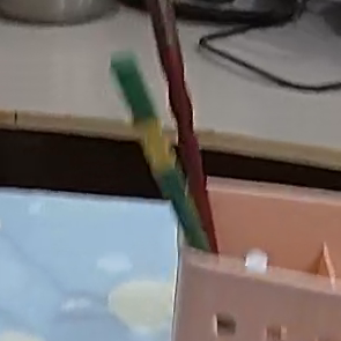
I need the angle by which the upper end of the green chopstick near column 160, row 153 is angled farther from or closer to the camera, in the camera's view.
29 degrees closer to the camera.

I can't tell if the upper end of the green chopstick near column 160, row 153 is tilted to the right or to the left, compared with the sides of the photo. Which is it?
To the left.

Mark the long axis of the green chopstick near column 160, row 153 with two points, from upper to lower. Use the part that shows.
column 117, row 55 and column 201, row 252

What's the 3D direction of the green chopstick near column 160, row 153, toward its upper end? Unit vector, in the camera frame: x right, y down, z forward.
x=-0.33, y=-0.80, z=-0.51

